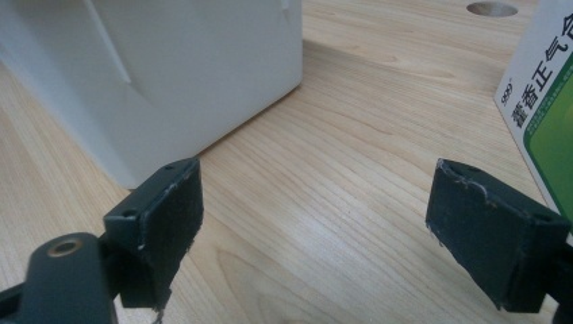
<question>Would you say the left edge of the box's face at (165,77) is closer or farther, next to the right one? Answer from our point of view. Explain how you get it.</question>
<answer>Normal (right, down, forward): (0.73, 0.48, -0.50)
Result: closer</answer>
